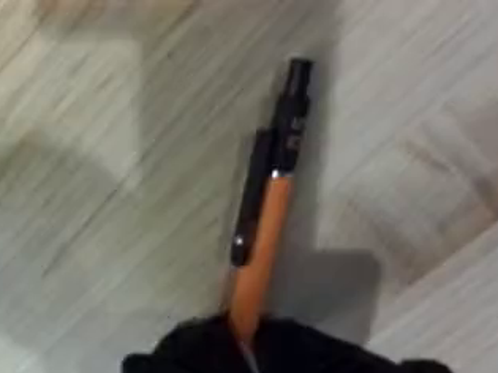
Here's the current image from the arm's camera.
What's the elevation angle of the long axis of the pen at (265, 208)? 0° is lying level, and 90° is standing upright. 4 deg.
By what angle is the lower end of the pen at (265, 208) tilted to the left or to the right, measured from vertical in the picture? To the left by 12 deg.
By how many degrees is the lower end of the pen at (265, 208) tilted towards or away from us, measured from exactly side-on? Away from us by 11 deg.
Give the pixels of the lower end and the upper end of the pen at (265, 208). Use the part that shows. (235, 345) and (298, 58)
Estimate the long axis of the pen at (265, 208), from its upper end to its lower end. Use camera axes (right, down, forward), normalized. x=-0.18, y=0.97, z=0.15
